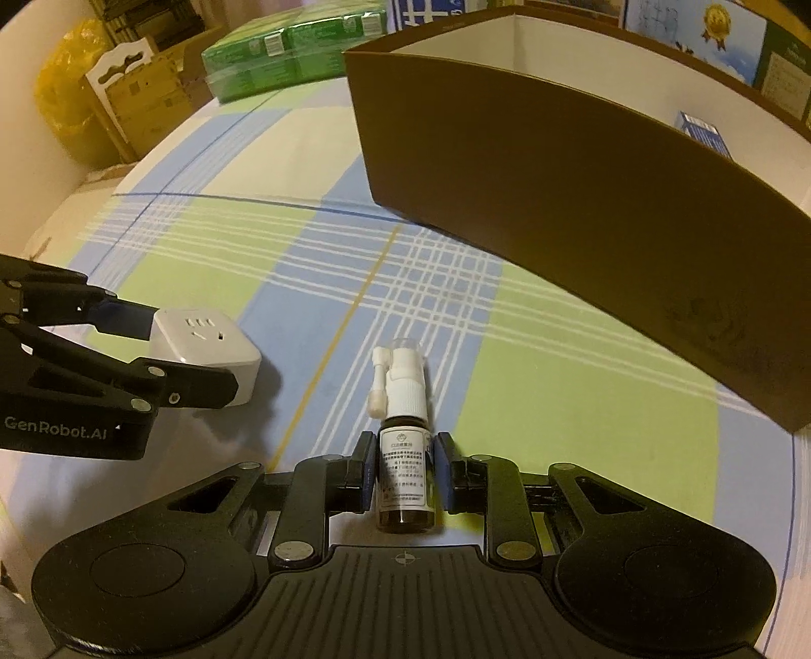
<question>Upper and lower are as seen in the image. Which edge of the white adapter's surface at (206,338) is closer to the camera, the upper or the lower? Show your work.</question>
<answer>Normal (right, down, forward): (0.41, -0.86, -0.31)
Result: lower</answer>
